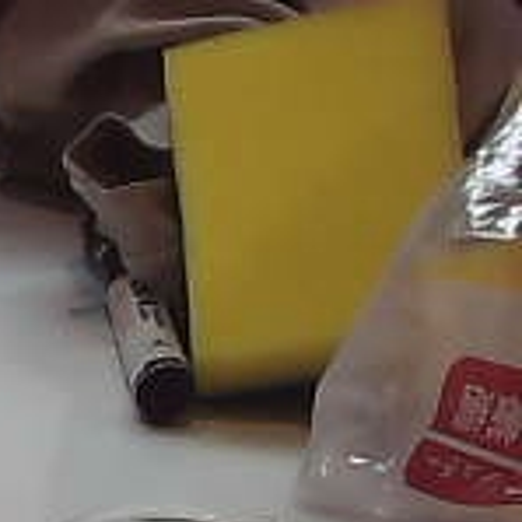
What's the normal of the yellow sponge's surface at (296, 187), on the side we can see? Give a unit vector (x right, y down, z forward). x=-0.05, y=-0.45, z=-0.89
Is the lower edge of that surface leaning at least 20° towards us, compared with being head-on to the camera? Yep
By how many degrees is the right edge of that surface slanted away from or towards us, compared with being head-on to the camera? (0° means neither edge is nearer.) Towards by 3°
